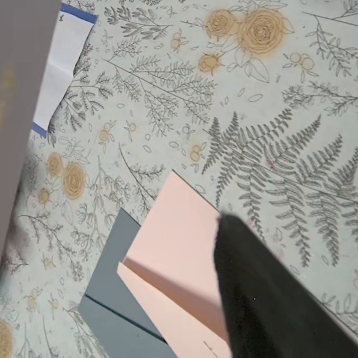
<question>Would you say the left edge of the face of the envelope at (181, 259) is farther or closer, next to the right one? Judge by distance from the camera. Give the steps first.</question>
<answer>Normal (right, down, forward): [-0.48, -0.05, -0.87]
Result: Farther.</answer>
